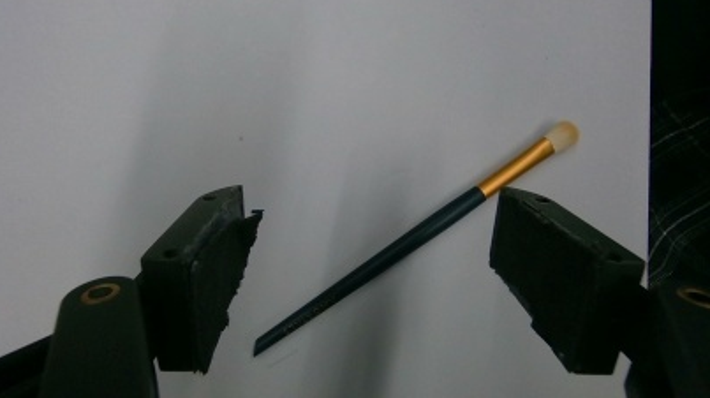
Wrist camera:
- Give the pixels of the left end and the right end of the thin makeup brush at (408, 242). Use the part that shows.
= (252, 350) and (575, 126)
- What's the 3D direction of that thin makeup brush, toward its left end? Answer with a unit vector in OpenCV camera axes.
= (-0.82, 0.57, -0.05)
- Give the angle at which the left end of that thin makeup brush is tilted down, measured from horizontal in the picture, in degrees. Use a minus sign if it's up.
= 35
